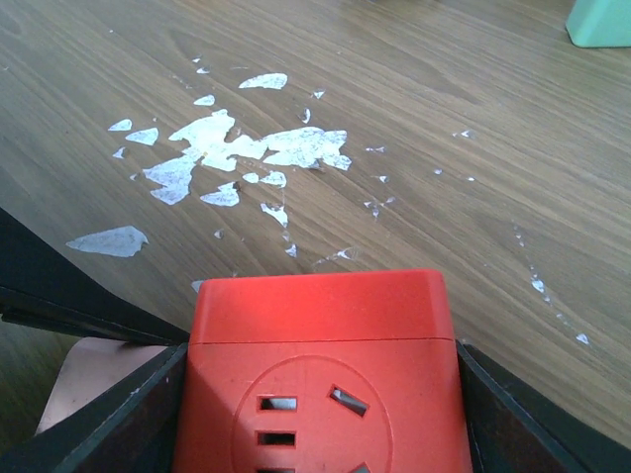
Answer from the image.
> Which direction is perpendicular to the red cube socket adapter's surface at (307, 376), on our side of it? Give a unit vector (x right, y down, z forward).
[-0.15, -0.43, -0.89]
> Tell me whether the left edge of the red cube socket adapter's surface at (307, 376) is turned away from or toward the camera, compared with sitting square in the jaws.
away
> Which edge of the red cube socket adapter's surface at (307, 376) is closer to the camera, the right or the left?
right
